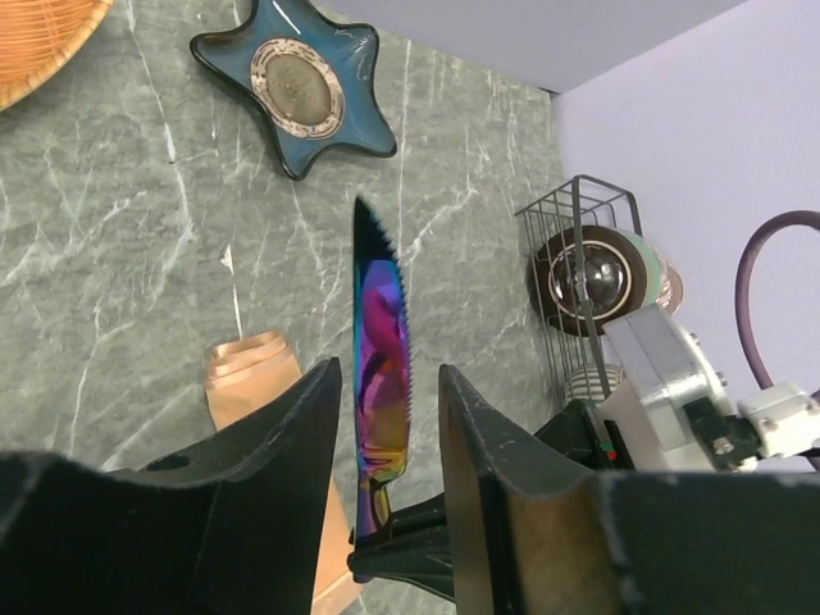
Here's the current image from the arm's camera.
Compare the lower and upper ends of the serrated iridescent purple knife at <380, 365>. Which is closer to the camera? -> upper
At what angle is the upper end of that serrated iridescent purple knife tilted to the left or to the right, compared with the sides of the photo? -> 0°
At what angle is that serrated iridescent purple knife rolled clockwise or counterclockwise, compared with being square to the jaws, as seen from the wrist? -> CW by 1°
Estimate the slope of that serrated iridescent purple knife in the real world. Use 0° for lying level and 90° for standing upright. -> 35°
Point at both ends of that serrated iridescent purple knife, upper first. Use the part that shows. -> <379, 198> and <382, 543>
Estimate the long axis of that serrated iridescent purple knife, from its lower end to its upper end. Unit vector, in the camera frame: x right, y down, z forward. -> (0.03, -0.81, -0.58)
